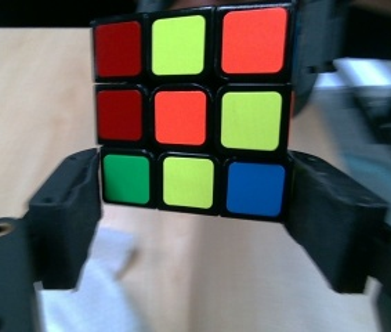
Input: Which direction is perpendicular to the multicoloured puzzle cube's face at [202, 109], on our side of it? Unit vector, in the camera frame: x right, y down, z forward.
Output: [-0.17, 0.25, -0.95]
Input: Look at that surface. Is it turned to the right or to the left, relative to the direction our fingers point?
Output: Left.
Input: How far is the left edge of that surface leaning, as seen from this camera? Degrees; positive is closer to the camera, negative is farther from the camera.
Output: -8
